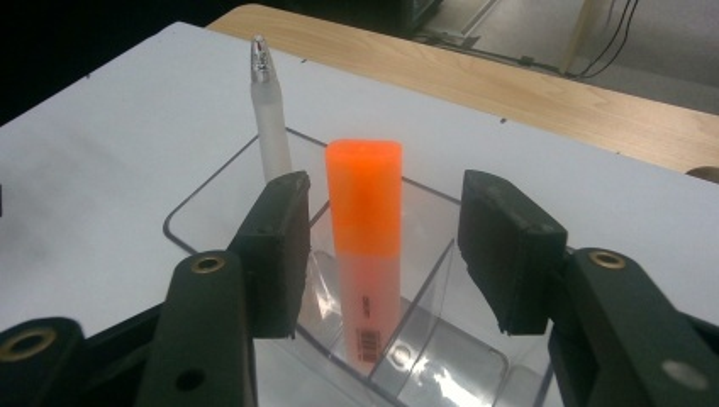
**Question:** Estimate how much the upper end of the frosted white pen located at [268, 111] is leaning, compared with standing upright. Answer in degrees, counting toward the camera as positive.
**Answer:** -30

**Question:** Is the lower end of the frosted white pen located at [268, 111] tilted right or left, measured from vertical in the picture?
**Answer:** right

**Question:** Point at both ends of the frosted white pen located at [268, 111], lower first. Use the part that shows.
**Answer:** [278, 179] and [258, 36]

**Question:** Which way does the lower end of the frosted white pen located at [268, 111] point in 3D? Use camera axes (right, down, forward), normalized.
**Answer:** (0.06, 0.93, 0.35)

